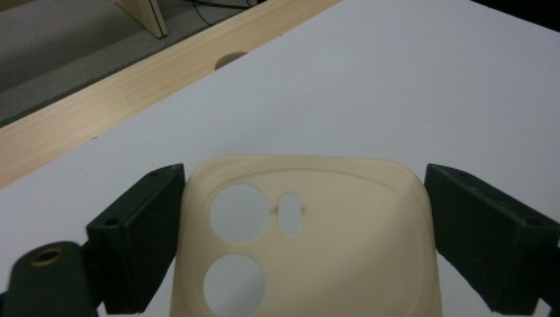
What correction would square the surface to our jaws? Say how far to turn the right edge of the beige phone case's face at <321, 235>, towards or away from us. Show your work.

Normal (right, down, forward): (-0.05, -0.18, -0.98)
Line between the fingertips: (1.00, 0.00, 0.00)
Result: turn it away from us by 3 degrees

